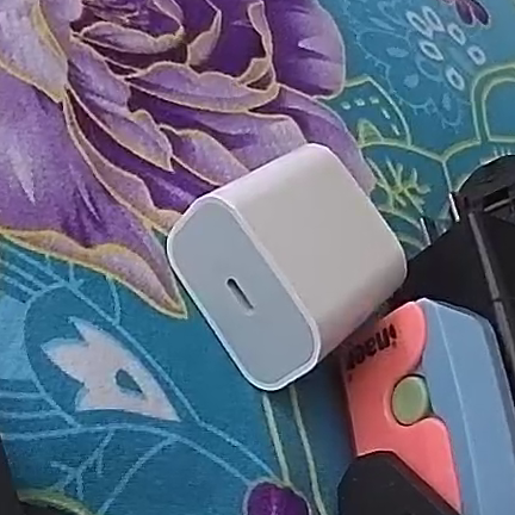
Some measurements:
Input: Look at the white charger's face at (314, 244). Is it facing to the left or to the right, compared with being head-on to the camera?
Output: Right.
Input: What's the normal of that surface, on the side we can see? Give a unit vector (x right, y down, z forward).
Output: x=0.53, y=-0.48, z=-0.71
